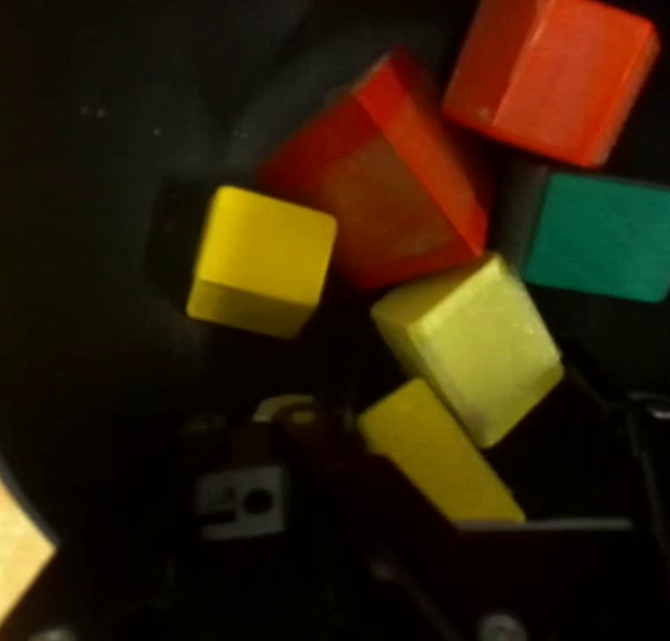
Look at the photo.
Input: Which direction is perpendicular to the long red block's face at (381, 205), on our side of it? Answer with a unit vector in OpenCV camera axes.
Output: x=-0.35, y=0.63, z=-0.70
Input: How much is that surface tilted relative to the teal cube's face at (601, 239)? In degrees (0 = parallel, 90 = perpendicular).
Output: 26°
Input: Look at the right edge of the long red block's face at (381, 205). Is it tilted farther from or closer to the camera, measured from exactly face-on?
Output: closer to the camera
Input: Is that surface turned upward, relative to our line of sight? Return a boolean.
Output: false
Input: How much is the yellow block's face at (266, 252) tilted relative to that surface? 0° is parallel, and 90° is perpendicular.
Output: 48°
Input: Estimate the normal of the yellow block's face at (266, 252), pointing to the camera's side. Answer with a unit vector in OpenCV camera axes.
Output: x=0.23, y=0.13, z=-0.96
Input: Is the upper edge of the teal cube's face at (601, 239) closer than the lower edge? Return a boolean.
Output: true
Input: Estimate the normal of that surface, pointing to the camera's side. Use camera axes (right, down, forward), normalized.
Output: x=-0.10, y=0.34, z=-0.93
